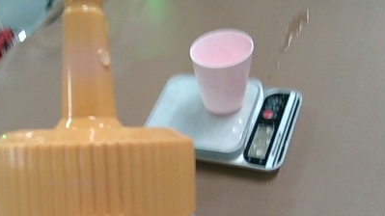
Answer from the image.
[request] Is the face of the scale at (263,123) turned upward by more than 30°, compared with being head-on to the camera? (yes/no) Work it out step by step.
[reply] Normal (right, down, forward): (-0.05, -0.72, -0.69)
Result: Yes.
